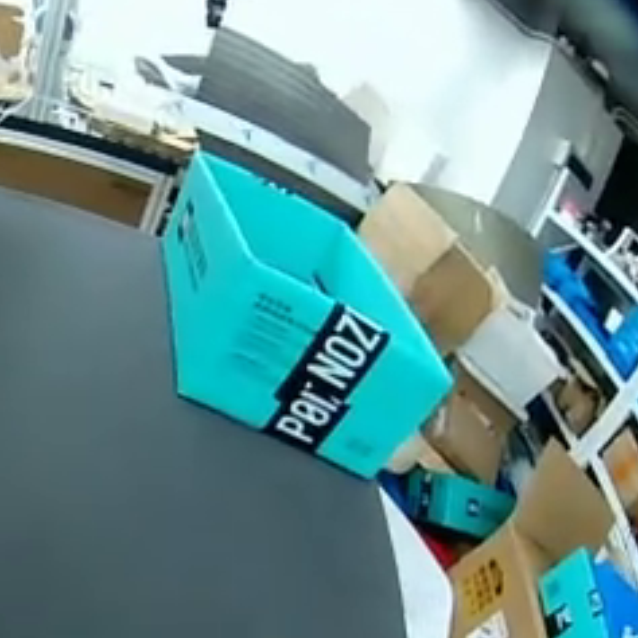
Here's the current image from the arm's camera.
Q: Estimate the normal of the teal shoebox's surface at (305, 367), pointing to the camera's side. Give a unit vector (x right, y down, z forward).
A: [0.21, 0.51, -0.83]
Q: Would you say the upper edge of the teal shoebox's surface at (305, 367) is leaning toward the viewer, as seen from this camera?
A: Yes.
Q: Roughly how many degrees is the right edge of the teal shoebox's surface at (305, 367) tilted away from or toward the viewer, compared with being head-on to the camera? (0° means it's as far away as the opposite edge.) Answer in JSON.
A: {"direction": "away", "degrees": 13}
